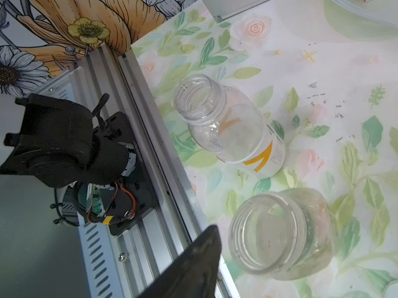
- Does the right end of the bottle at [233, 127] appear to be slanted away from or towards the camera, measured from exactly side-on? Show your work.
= Ends: right [279, 169]; left [182, 81]
Axis, left to right (right, down, forward): x=0.65, y=0.45, z=0.61
Result: away from the camera
